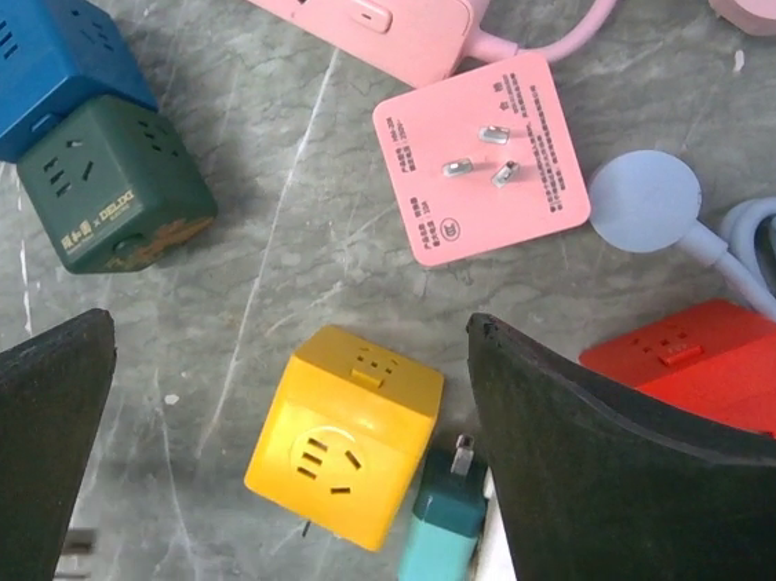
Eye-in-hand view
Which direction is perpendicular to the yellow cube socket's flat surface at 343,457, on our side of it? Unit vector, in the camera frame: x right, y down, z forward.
x=-0.12, y=0.17, z=-0.98

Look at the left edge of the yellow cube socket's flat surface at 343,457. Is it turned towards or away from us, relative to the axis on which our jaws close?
Away

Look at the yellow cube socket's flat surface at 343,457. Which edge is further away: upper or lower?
Lower

